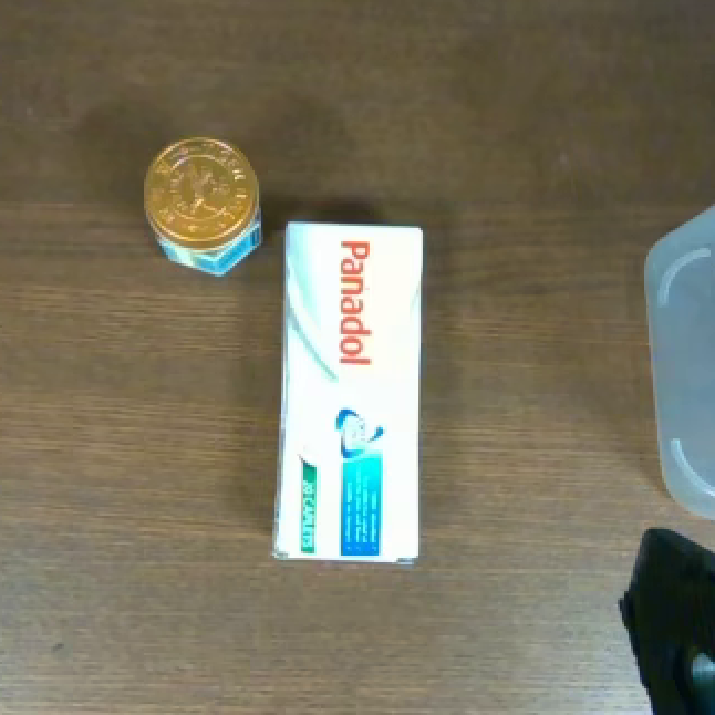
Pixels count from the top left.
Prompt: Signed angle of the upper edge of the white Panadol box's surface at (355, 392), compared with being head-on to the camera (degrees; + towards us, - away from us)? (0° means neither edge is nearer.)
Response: -4

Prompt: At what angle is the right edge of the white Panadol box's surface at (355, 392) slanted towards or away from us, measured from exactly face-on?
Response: away from us by 5 degrees

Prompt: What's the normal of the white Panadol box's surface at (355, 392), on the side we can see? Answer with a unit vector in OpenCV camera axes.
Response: (0.10, -0.12, -0.99)

